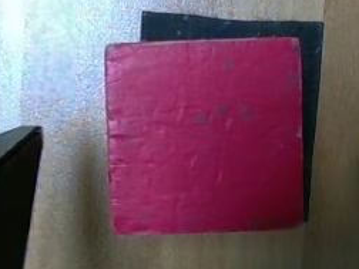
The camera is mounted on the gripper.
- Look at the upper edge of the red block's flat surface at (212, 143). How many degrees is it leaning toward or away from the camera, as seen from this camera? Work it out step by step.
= Normal (right, down, forward): (0.01, 0.13, -0.99)
Result: 8° toward
